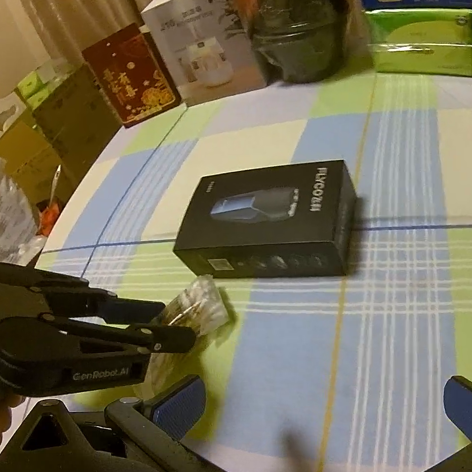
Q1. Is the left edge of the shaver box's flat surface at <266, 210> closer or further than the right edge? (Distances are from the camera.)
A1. further

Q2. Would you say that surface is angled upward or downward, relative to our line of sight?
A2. upward

